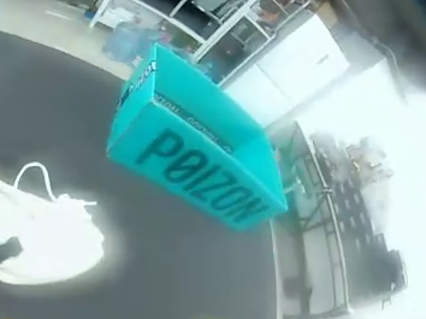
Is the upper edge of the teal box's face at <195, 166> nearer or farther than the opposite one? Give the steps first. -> Normal (right, down, forward): [0.06, 0.70, -0.71]
Result: Nearer.
